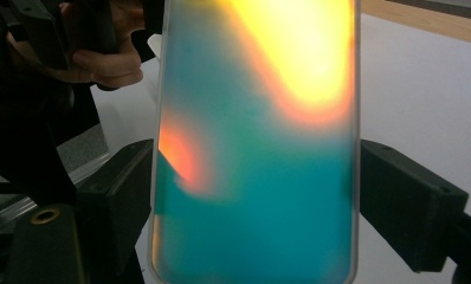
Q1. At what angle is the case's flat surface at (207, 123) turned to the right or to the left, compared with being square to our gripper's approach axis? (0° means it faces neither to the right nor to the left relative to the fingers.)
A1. To the left by 1°.

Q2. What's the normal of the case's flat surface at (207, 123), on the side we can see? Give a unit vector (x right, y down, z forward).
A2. x=0.02, y=-0.05, z=-1.00

